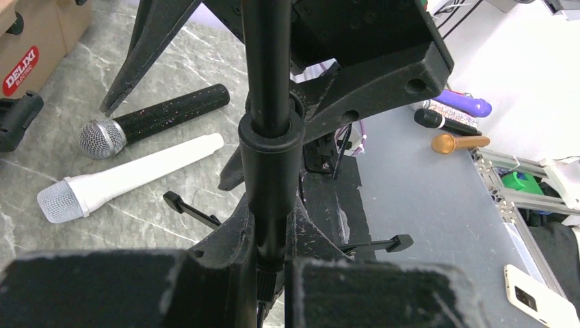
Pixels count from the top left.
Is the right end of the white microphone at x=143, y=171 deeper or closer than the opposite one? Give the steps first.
Ends: right x=222, y=138; left x=42, y=212
Axis, left to right (right, down, forward): (0.60, -0.37, 0.71)
Result: deeper
